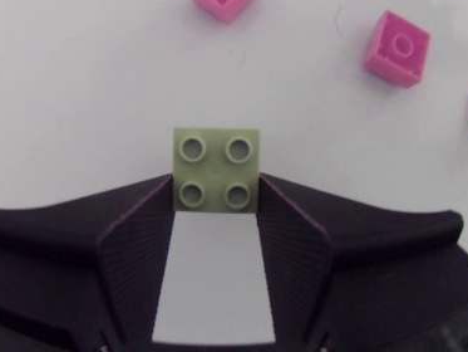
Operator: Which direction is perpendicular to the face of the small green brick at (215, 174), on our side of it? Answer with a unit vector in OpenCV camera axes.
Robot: x=0.02, y=0.07, z=-1.00
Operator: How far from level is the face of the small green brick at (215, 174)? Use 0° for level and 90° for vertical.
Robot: 6°
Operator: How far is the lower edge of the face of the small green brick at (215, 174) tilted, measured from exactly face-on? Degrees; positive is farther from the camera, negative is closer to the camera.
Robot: 4
